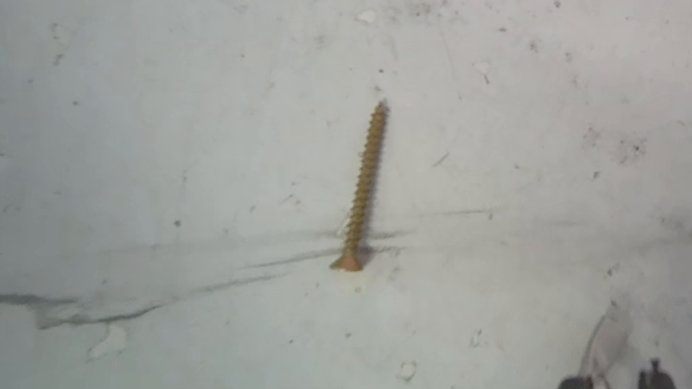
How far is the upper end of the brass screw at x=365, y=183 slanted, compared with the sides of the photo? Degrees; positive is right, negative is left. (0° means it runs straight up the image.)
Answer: 12
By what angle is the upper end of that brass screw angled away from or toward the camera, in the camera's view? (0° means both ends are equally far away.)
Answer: 1 deg away from the camera
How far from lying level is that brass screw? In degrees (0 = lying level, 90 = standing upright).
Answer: 4 deg
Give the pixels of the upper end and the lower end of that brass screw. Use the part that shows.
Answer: x=383, y=101 and x=346, y=271
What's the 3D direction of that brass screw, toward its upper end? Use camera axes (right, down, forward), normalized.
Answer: (0.18, -0.98, 0.00)
